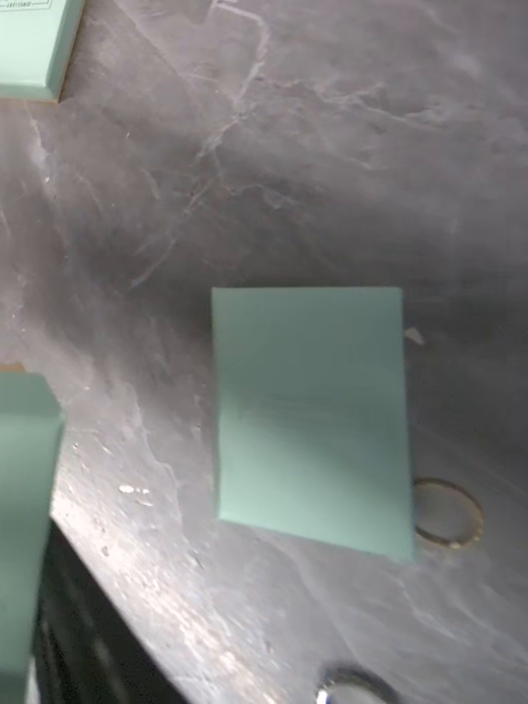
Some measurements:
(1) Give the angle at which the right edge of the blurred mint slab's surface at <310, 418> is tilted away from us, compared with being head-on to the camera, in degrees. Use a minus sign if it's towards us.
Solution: 7
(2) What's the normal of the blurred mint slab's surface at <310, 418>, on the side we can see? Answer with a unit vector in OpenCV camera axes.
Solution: x=0.07, y=0.01, z=-1.00
